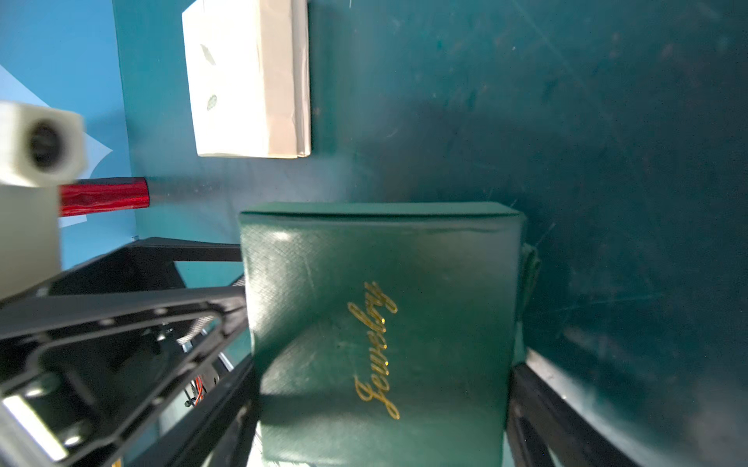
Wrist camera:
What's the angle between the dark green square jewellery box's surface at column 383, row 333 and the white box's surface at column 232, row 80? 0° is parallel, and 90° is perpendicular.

31°

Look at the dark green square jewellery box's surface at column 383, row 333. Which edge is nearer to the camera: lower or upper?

upper

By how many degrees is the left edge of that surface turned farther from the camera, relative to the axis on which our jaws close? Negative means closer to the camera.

4

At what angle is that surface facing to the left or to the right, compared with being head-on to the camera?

left by 2°

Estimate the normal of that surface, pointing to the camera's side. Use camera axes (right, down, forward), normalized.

(-0.07, 0.20, -0.98)

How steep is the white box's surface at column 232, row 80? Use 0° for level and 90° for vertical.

3°

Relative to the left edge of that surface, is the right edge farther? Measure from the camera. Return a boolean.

false

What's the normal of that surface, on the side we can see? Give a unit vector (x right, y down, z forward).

(-0.57, 0.19, -0.80)

